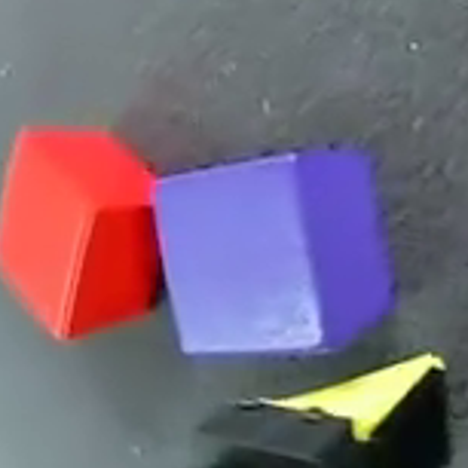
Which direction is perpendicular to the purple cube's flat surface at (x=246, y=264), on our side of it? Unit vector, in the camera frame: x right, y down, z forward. (-0.55, 0.09, -0.83)
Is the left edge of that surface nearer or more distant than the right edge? More distant
